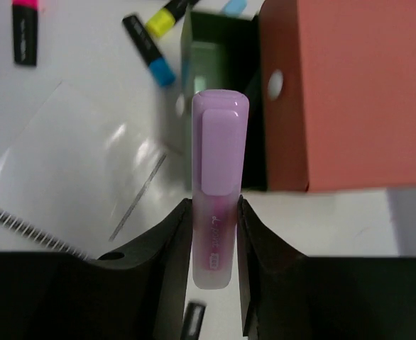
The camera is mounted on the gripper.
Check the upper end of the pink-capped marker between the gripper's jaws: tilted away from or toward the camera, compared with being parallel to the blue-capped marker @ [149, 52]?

toward the camera

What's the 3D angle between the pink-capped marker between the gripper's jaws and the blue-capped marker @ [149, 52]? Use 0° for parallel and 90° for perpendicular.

43 degrees

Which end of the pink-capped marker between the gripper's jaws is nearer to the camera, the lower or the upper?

the upper end

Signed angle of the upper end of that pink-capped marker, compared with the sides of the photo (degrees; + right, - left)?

3

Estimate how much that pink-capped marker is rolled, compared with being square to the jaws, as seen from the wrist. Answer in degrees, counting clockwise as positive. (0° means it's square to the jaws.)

4

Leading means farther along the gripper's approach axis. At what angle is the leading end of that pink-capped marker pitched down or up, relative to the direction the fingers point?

68 degrees up

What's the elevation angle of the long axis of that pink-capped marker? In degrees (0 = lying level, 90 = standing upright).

35 degrees

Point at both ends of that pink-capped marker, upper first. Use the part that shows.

[222, 89] and [210, 289]

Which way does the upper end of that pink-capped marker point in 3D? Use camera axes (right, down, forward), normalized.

x=0.04, y=-0.88, z=-0.48

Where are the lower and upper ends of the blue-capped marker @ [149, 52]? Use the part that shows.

[169, 84] and [127, 16]

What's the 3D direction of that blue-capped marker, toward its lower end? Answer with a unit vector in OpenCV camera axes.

x=0.53, y=0.85, z=0.01

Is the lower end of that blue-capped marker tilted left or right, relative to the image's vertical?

right

